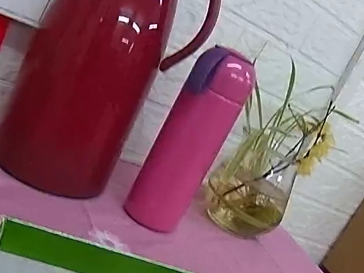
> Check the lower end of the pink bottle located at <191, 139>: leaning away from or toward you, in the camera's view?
away
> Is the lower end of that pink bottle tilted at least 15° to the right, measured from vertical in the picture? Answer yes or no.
no
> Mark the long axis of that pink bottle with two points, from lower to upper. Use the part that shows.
<146, 227> and <237, 53>
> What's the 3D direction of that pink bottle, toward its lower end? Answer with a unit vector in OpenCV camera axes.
x=-0.44, y=0.87, z=0.23
